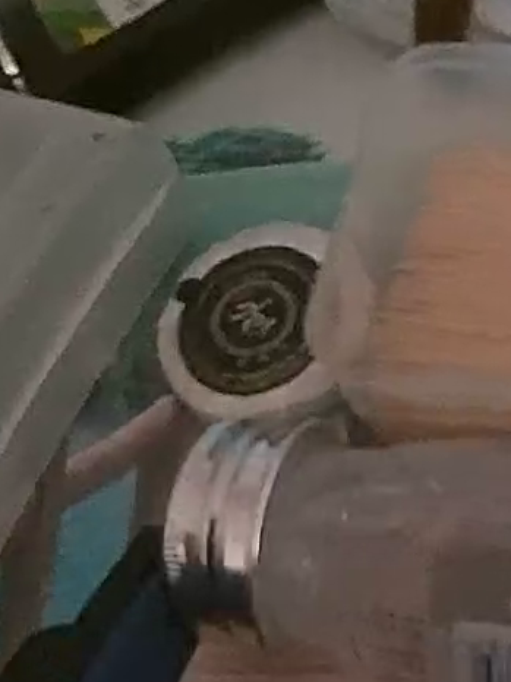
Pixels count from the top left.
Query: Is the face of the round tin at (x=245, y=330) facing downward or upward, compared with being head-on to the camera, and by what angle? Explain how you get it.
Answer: Normal (right, down, forward): [-0.35, -0.45, -0.82]
Result: 29 degrees upward
